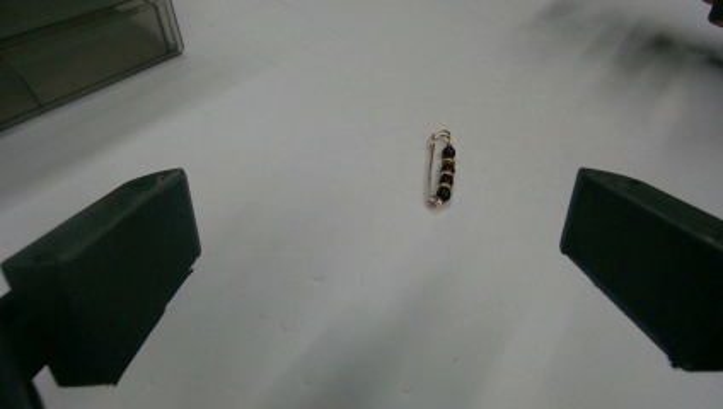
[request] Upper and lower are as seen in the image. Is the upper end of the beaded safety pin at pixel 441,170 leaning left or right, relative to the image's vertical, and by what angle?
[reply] 2° right
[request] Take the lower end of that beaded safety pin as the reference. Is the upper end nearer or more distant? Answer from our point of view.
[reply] more distant
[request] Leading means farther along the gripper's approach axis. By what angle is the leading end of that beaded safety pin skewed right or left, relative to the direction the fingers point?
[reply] 11° right
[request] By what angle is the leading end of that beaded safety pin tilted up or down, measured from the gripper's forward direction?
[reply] 33° up
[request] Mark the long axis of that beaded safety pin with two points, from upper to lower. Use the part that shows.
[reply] 442,130 and 440,208
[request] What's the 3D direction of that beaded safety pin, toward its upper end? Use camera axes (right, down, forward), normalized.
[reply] x=0.16, y=-0.76, z=0.63
